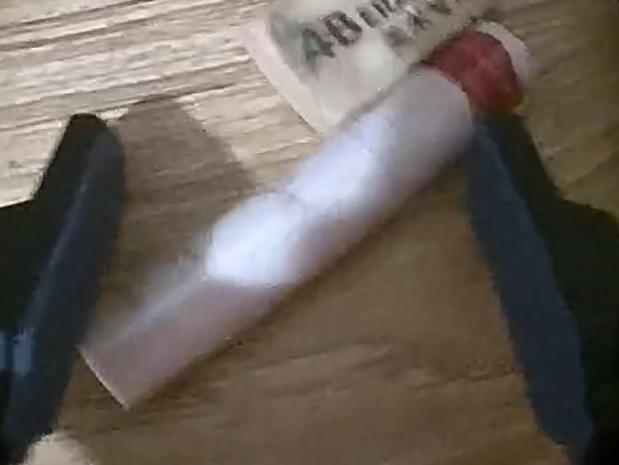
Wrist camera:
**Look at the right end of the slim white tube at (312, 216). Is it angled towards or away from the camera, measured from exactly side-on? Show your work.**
Ends: right (513, 34); left (102, 383)
Axis, left to right (right, down, forward): x=0.74, y=-0.65, z=0.19
Result: away

